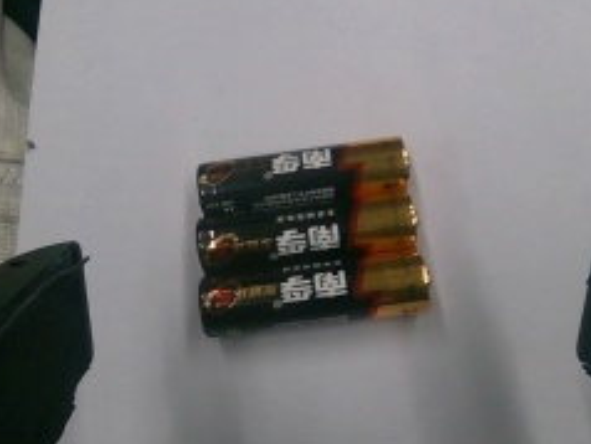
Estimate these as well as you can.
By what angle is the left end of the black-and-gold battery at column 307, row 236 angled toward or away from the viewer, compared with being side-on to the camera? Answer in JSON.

{"direction": "toward", "degrees": 2}

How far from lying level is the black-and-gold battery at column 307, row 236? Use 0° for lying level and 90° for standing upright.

3°

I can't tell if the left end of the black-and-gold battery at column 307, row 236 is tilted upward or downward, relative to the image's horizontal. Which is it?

down

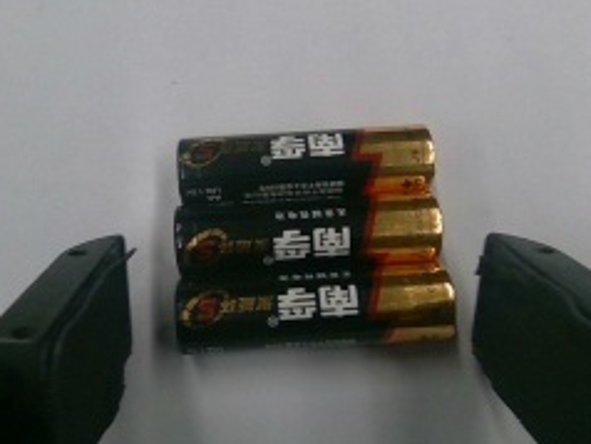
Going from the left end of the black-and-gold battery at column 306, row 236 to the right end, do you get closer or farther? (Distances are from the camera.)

farther

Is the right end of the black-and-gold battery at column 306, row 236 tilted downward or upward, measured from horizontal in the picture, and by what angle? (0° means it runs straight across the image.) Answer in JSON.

{"direction": "up", "degrees": 3}

